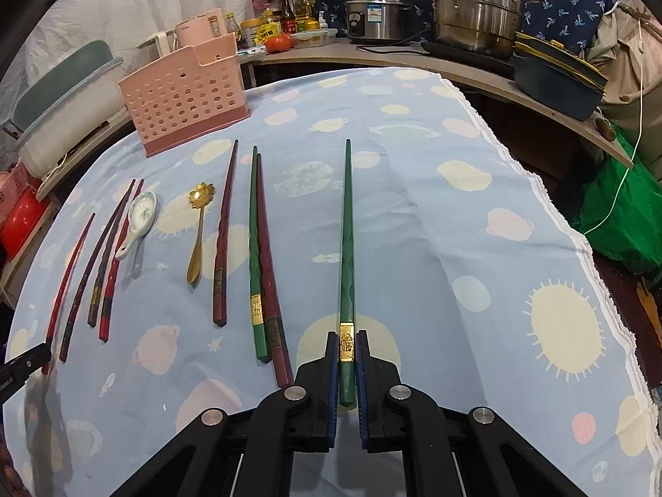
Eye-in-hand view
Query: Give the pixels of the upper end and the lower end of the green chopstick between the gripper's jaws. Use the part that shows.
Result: column 348, row 139 and column 346, row 408
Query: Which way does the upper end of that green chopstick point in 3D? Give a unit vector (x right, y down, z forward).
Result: (0.05, -0.74, 0.67)
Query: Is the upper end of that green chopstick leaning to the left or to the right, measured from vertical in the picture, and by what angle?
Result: 0 degrees.
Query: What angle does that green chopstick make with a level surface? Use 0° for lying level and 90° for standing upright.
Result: 3 degrees.
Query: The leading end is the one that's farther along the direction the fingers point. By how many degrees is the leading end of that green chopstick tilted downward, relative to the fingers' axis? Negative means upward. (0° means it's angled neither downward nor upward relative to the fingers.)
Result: -38
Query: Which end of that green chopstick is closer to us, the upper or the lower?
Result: Lower.
